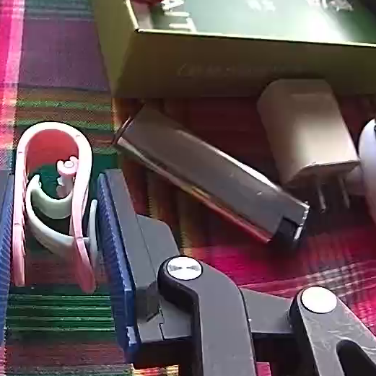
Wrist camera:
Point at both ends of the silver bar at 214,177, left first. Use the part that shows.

125,119 and 302,235

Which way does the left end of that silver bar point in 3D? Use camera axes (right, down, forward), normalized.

(-0.83, -0.55, -0.06)

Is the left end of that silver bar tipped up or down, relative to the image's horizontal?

Up.

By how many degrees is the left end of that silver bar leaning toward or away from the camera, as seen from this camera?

Toward by 6 deg.

